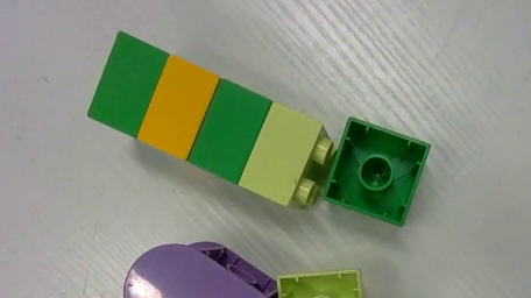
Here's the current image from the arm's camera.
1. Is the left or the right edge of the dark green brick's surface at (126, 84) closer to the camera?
The right edge
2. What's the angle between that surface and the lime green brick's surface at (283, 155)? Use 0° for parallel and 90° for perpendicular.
1°
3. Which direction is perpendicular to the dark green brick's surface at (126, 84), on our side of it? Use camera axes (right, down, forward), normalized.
[-0.23, -0.15, -0.96]
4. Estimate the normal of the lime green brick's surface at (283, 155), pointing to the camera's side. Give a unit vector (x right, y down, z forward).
[-0.23, -0.16, -0.96]
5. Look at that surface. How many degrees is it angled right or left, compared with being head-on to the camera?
12° left
